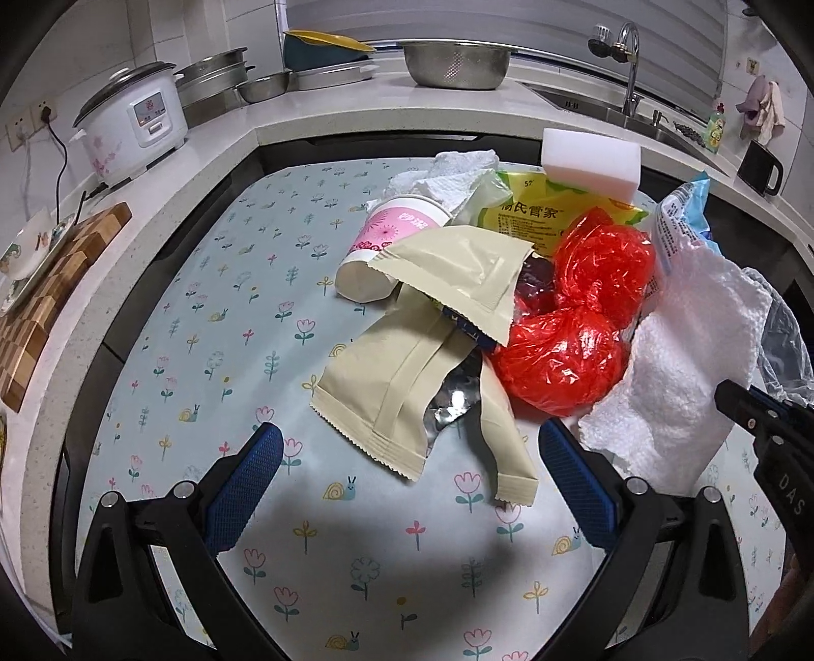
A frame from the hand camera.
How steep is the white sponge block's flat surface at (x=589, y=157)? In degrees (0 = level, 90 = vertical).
54 degrees

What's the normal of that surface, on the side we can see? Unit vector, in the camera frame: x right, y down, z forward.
[-0.58, 0.15, -0.80]

